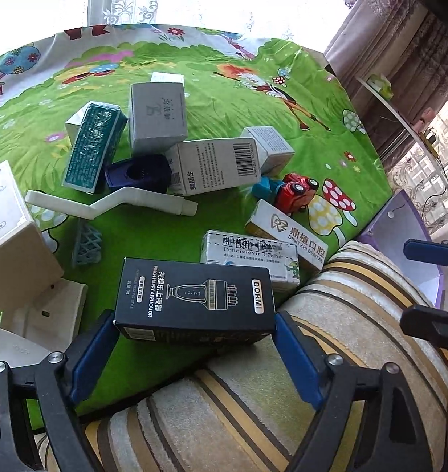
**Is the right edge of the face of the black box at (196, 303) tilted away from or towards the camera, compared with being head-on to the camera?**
Away from the camera.

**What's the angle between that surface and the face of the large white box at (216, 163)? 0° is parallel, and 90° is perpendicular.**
50°.

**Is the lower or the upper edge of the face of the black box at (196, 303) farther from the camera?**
The upper edge.

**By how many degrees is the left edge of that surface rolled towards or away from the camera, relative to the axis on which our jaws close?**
Towards the camera by 6°.

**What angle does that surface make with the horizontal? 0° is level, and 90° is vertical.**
13°.

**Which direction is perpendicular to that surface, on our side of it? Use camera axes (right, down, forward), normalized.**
(0.22, -0.64, -0.74)

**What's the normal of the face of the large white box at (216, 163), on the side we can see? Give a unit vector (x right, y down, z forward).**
(0.48, 0.16, -0.86)

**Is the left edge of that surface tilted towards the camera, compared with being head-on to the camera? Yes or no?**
Yes.

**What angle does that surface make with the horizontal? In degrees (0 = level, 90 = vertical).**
37°.

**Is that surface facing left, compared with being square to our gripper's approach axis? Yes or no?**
No.

